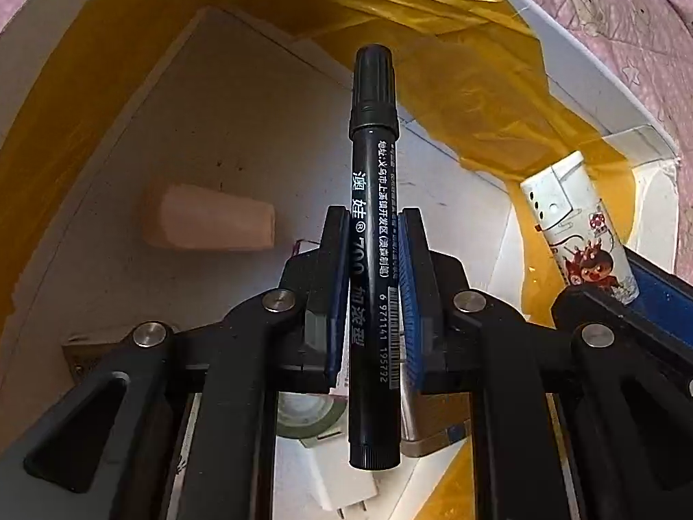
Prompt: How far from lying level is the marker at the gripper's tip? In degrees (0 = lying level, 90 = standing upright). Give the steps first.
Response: Ends: lower (374, 470); upper (372, 44)
Axis, upper to lower (right, down, forward): x=-0.02, y=0.99, z=-0.16
Up: x=0.37, y=0.06, z=-0.93
Result: 12 deg

